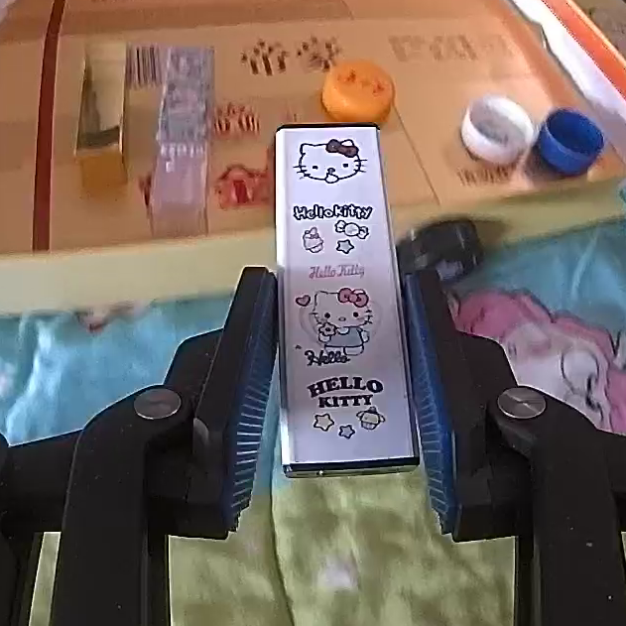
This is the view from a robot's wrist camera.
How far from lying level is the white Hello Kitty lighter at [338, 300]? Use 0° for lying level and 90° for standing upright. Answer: 9 degrees
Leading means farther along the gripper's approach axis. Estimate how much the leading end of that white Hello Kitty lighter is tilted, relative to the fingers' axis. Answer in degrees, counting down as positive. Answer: -38
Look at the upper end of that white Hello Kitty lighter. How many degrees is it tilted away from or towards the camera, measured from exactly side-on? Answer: away from the camera by 22 degrees
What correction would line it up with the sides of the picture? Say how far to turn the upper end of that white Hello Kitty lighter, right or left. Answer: turn it right by 3 degrees
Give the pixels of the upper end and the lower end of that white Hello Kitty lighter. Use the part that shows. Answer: [329, 125] and [349, 473]
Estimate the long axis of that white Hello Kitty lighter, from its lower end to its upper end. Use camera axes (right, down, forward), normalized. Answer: (-0.03, -0.94, 0.33)
